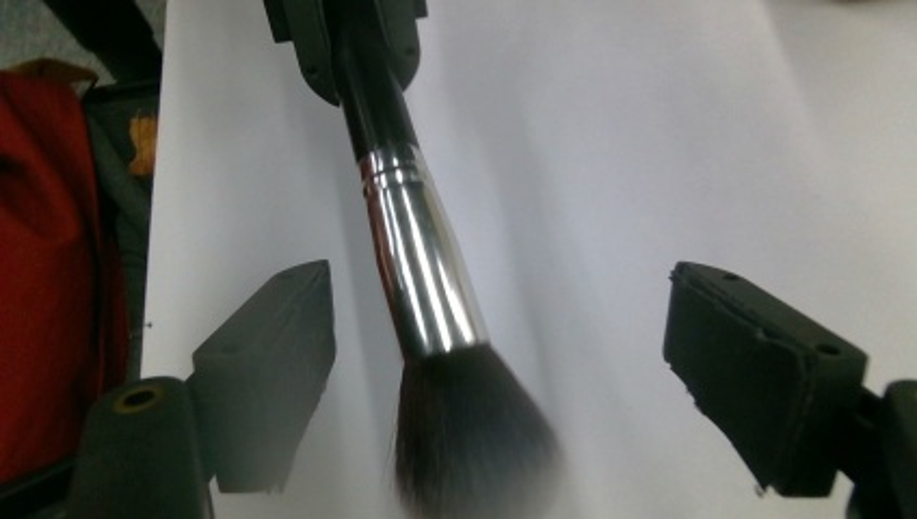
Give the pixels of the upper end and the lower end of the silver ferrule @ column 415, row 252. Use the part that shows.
column 381, row 148 and column 449, row 353

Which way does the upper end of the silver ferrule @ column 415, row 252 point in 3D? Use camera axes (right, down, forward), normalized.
x=-0.32, y=-0.91, z=0.27

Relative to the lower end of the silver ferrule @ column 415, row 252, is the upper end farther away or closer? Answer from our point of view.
Farther away.

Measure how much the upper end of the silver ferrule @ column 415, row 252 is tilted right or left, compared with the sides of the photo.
Left by 18°.

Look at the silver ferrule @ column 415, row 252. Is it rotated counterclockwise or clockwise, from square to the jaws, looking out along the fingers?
Counterclockwise.

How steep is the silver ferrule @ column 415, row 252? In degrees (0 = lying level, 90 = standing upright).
2°.

